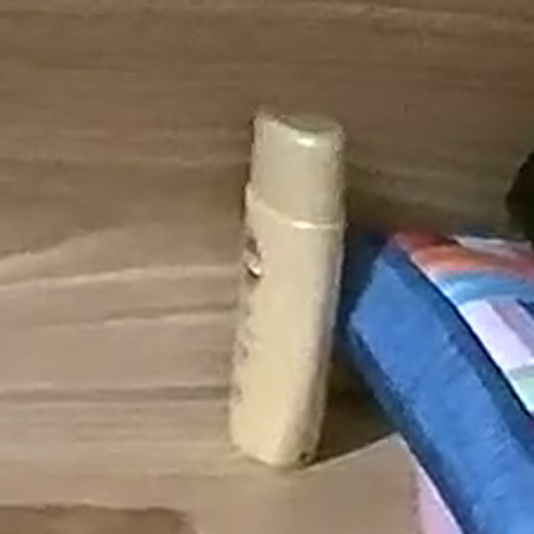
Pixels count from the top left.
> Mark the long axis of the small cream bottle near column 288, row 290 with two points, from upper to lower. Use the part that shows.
column 300, row 115 and column 269, row 465
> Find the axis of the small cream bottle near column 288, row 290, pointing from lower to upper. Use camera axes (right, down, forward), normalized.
(0.09, -0.93, -0.36)
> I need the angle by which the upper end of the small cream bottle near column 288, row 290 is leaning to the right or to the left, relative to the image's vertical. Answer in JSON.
{"direction": "right", "degrees": 5}
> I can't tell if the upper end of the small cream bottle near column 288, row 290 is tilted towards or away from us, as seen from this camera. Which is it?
towards
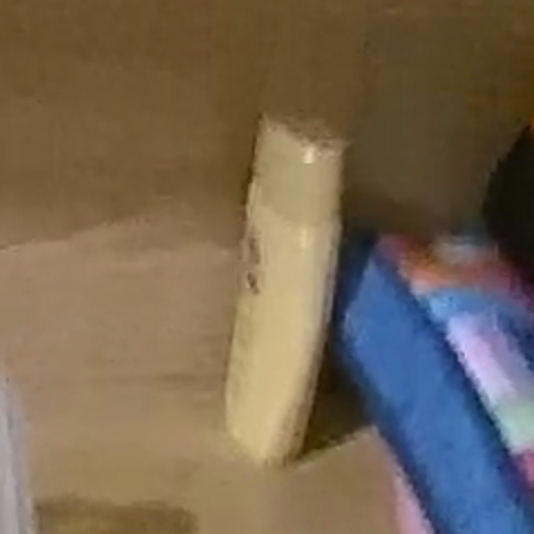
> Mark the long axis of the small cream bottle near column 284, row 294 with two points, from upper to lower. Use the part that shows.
column 299, row 119 and column 258, row 467
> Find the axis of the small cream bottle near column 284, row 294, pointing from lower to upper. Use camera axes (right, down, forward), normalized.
(0.13, -0.90, -0.42)
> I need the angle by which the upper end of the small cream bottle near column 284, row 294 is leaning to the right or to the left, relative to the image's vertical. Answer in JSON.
{"direction": "right", "degrees": 7}
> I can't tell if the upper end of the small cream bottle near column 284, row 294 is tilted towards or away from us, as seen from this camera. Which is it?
towards
